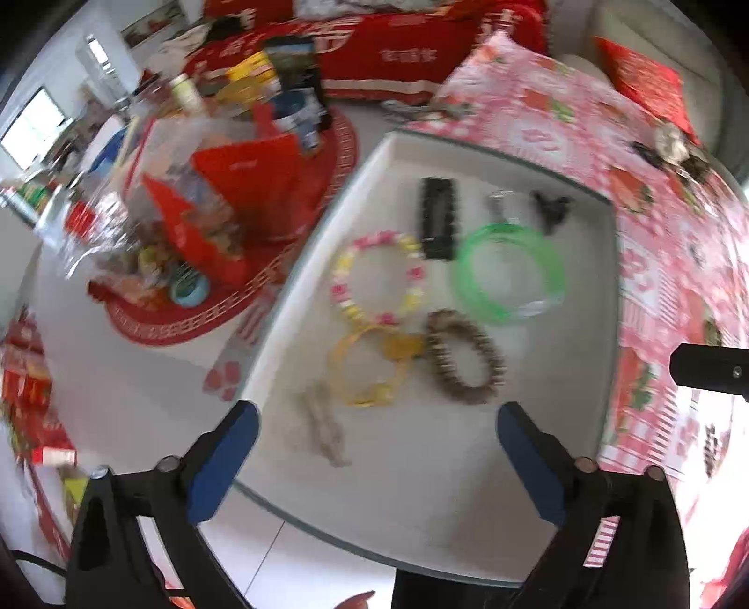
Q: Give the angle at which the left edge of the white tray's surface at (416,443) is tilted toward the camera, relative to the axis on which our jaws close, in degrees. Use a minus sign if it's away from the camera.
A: -6
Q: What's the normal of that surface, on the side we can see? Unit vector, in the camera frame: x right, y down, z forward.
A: (-0.11, -0.37, -0.92)
